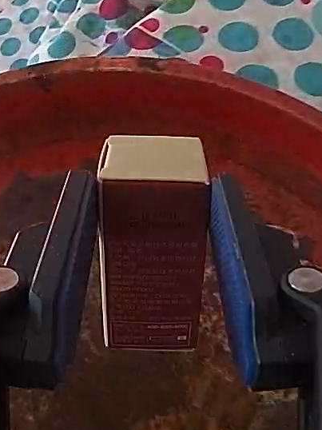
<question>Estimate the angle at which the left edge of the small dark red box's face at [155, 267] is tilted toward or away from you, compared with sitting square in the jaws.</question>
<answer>1° away</answer>
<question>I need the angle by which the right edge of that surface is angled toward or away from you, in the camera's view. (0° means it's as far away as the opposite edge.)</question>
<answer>2° toward</answer>
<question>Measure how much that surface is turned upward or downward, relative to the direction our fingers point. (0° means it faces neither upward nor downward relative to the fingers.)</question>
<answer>3° down</answer>
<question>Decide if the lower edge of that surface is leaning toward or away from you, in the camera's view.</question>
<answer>Away</answer>
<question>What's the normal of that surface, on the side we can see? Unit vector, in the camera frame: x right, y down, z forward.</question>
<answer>[-0.01, 0.58, -0.81]</answer>
